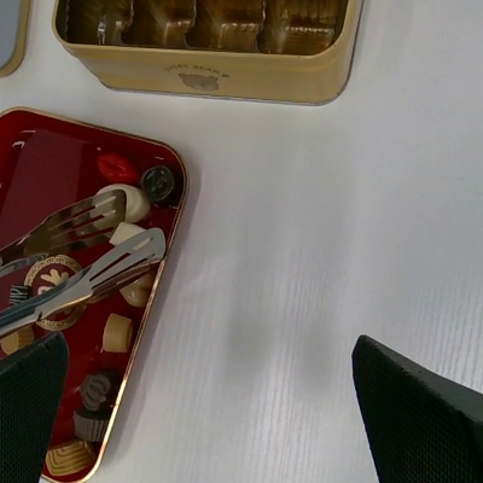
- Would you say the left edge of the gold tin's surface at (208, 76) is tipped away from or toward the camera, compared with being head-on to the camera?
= away
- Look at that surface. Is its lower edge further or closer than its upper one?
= further
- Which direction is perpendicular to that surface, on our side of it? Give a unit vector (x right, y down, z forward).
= [-0.20, 0.97, -0.13]
